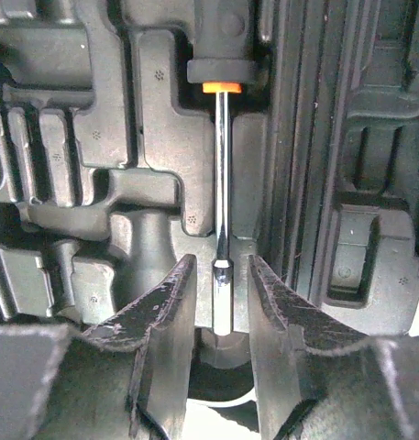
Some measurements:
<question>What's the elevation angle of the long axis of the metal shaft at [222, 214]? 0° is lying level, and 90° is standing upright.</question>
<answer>2°</answer>
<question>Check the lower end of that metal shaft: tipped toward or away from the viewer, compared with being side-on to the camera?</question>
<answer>away</answer>
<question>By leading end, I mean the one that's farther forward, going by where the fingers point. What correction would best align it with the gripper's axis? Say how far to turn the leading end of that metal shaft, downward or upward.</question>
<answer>turn it 58° down</answer>
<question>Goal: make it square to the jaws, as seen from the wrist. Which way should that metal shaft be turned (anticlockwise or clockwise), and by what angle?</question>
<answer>0°</answer>
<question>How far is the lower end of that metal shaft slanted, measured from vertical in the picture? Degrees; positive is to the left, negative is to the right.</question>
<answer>0</answer>
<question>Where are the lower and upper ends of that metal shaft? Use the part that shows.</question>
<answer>[222, 335] and [223, 92]</answer>
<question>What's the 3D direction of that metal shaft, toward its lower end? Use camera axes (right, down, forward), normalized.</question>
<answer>[0.01, 0.94, 0.34]</answer>
